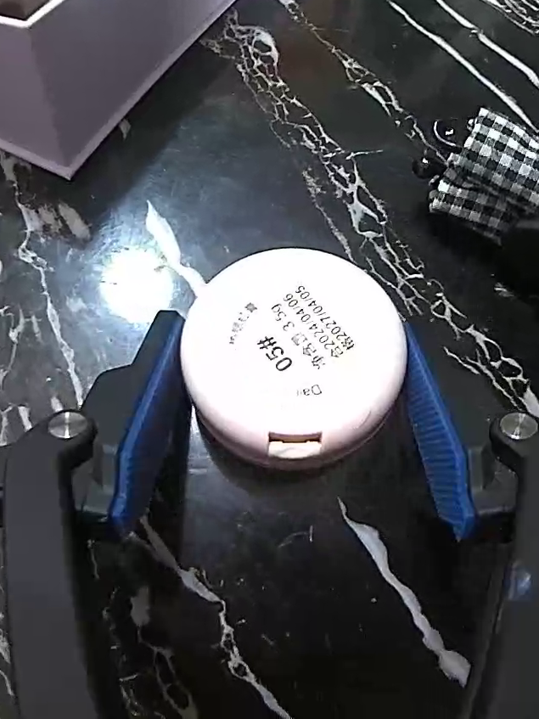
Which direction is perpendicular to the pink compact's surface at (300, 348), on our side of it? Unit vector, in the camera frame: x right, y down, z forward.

(0.02, -0.38, -0.92)

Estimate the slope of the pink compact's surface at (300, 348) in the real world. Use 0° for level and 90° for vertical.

3°.

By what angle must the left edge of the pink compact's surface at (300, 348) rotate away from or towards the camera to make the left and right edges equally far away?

Turn it away from the camera by 4°.

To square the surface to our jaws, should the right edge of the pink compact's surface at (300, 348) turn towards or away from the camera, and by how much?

Turn it towards the camera by 2°.

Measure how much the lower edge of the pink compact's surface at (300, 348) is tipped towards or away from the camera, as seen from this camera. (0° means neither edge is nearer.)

Towards by 24°.

